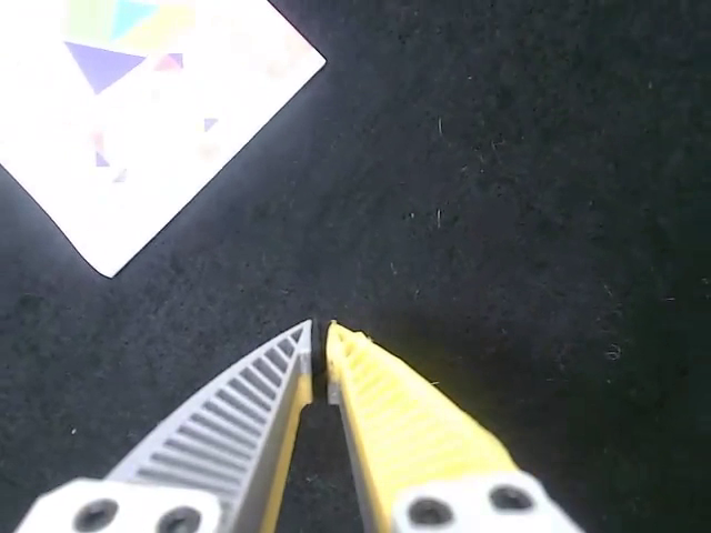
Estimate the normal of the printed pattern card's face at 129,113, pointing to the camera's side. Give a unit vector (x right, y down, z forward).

x=-0.04, y=0.00, z=-1.00

